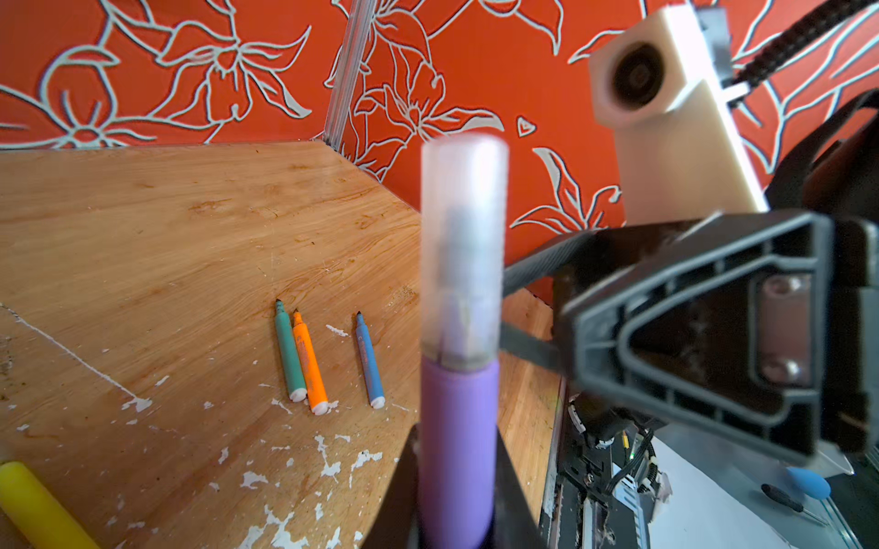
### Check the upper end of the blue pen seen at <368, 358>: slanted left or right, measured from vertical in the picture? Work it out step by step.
Ends: upper <357, 311>; lower <379, 408>
Result: Left

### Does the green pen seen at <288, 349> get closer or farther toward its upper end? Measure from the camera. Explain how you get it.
Ends: upper <278, 299>; lower <299, 401>
Axis, lower to upper (right, down, forward): (-0.46, -0.68, 0.57)
Result: Farther

